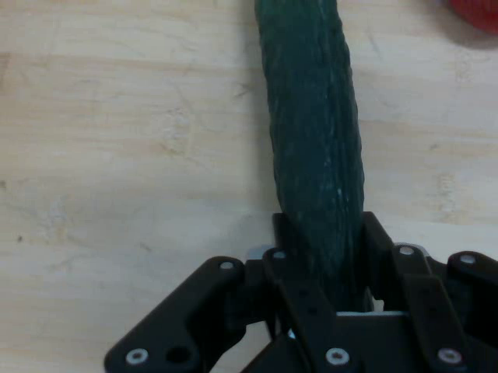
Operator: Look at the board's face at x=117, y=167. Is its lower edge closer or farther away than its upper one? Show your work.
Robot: Normal (right, down, forward): (-0.03, -0.25, -0.97)
Result: Closer.
